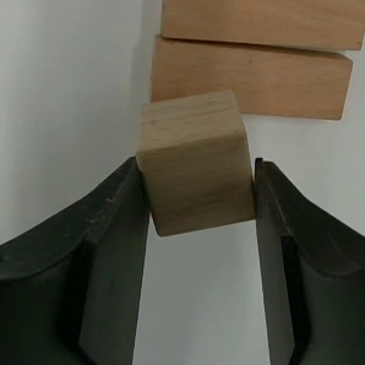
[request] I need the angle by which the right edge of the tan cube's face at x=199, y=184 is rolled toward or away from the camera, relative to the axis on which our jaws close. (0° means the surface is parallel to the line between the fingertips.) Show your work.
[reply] Normal (right, down, forward): [0.03, 0.51, -0.86]
Line between the fingertips: [1.00, 0.00, -0.08]
Result: 6° away from the camera.
